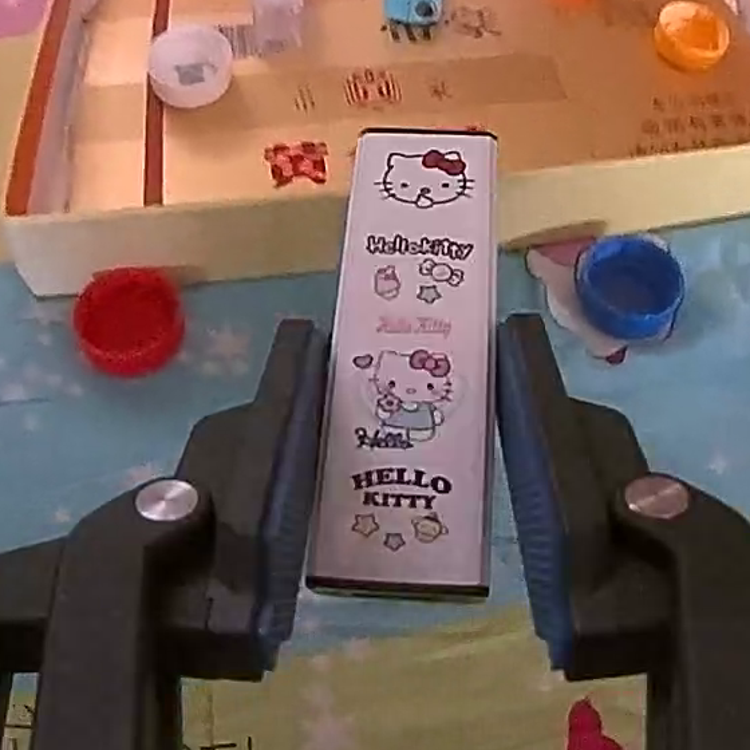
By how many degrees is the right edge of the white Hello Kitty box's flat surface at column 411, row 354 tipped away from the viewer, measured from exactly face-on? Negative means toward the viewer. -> 0
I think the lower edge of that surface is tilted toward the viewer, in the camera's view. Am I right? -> Yes.
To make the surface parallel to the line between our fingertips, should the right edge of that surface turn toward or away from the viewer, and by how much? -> Turn it away from the viewer by 1°.
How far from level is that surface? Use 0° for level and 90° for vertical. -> 11°.
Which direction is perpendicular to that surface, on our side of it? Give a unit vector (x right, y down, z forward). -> x=-0.04, y=-0.37, z=-0.93
